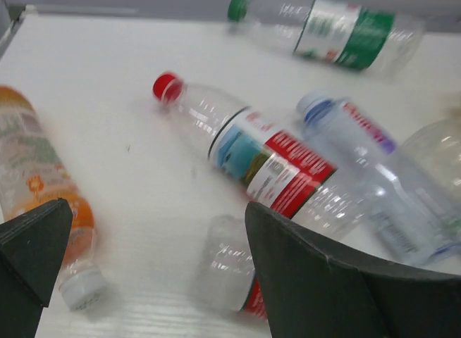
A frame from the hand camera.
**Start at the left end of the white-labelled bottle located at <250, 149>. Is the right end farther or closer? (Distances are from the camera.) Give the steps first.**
Ends: right <355, 226>; left <156, 81>
Axis, left to right (right, down, forward): [0.72, 0.59, -0.37]
Result: closer

